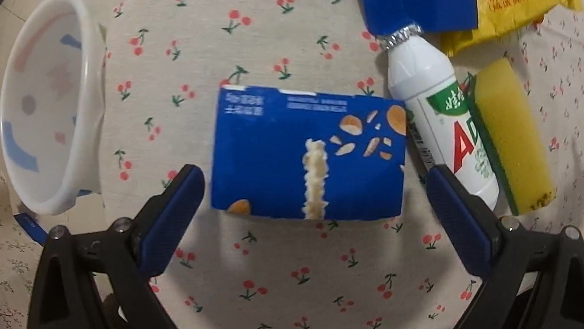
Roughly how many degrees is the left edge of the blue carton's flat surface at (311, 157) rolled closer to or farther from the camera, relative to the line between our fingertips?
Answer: 8° closer
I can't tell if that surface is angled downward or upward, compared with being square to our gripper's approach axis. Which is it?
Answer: Up
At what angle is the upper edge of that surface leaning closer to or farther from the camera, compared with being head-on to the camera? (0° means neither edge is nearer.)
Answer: 3° closer
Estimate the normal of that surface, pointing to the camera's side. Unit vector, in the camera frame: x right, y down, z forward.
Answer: (0.06, 0.09, -0.99)
